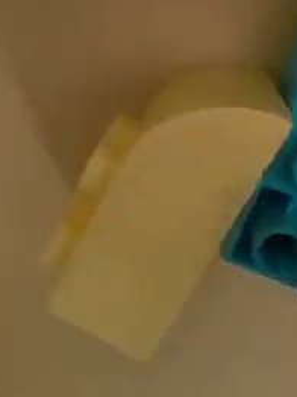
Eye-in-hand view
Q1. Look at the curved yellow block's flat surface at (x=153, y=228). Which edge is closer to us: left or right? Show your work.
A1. Normal (right, down, forward): [-0.15, 0.41, -0.90]
Result: The right edge.

